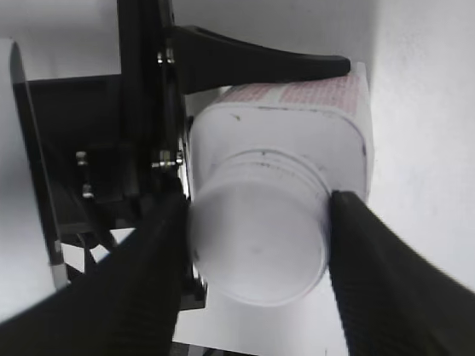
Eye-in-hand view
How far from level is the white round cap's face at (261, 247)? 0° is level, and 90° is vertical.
7°
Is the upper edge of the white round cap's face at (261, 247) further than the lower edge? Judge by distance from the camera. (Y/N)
N
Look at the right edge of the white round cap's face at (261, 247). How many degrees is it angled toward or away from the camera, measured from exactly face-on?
12° toward
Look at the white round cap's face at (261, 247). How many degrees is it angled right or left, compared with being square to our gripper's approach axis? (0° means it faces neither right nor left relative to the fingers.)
11° left
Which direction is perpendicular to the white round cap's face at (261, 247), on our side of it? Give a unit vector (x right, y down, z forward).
[-0.22, 0.43, -0.88]
